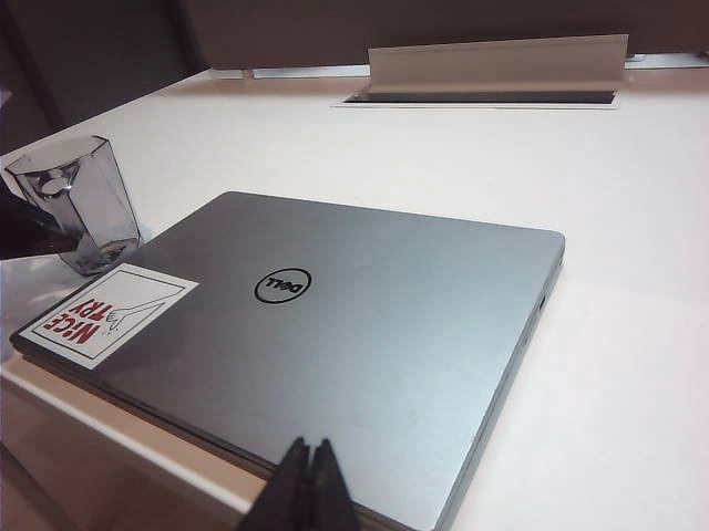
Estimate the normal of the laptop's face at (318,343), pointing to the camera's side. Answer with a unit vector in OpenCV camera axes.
x=-0.16, y=-0.82, z=-0.55
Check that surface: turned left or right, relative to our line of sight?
Left.
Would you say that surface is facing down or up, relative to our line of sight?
Up.
